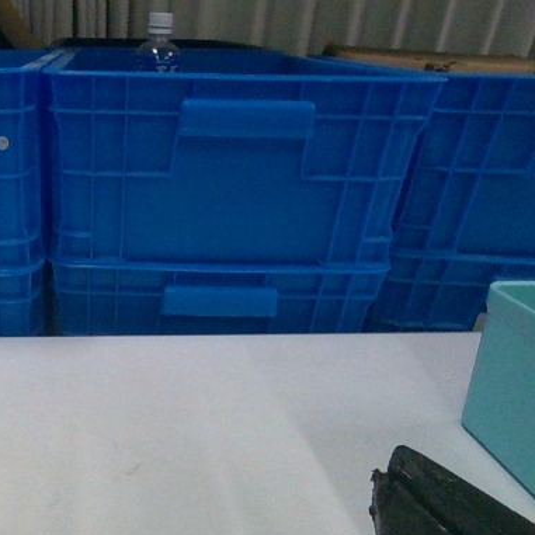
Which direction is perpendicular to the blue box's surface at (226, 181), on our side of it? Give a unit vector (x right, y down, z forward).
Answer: (0.26, 0.43, -0.87)
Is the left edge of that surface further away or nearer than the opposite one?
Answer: nearer
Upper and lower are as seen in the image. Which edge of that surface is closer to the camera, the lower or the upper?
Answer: the upper edge
